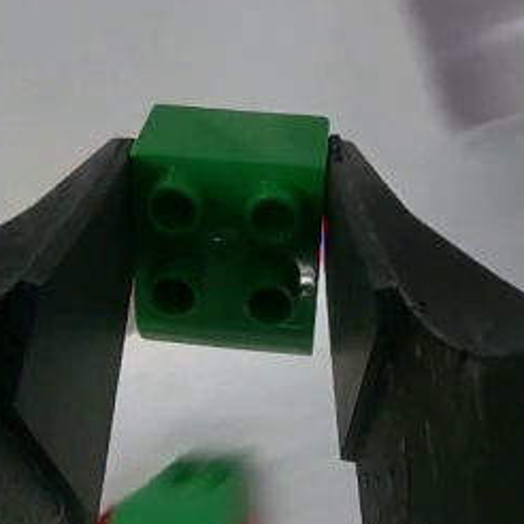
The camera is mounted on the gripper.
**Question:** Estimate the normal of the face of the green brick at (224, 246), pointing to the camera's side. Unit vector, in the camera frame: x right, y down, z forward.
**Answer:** [-0.10, 0.48, -0.87]

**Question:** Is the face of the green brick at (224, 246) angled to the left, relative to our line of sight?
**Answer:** yes

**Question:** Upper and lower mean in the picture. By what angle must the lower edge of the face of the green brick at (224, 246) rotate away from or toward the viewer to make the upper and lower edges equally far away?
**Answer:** turn it toward the viewer by 28 degrees

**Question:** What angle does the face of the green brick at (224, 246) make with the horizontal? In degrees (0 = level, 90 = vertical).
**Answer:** 28 degrees

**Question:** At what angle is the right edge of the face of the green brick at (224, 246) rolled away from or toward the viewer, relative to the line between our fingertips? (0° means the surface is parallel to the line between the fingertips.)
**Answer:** toward by 5 degrees

